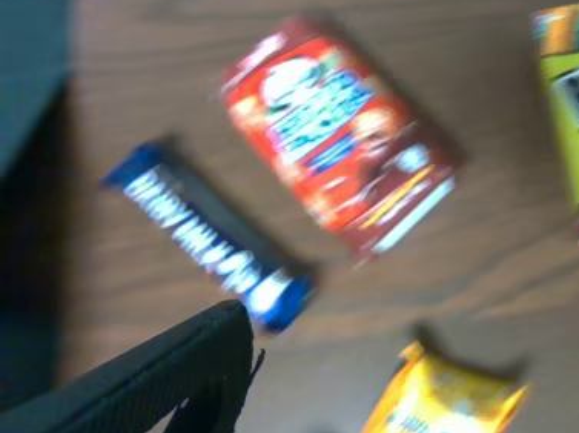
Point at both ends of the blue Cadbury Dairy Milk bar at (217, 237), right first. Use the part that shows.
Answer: (298, 314) and (129, 153)
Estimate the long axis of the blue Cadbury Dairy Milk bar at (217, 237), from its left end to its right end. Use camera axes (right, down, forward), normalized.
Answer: x=0.67, y=0.64, z=-0.37
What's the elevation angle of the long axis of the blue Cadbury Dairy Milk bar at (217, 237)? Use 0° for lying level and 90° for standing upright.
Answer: 1 deg
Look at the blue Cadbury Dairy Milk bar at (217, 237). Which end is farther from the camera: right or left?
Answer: Left
